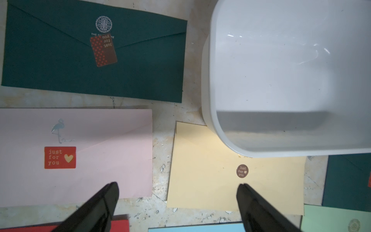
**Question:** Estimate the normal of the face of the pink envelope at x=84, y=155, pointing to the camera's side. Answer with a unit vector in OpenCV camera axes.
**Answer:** x=0.15, y=-0.01, z=-0.99

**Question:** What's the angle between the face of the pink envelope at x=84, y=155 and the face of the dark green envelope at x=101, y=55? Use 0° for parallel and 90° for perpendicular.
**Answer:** 1 deg.

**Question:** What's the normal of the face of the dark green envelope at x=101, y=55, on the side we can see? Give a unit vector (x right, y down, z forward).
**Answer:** x=0.17, y=0.00, z=-0.99

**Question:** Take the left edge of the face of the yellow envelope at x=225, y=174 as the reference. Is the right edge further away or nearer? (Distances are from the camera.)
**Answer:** Further away.

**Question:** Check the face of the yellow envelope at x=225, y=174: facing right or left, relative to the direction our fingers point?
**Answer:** Right.

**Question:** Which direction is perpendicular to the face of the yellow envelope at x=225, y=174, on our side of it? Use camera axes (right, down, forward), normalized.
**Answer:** x=0.18, y=0.00, z=-0.98

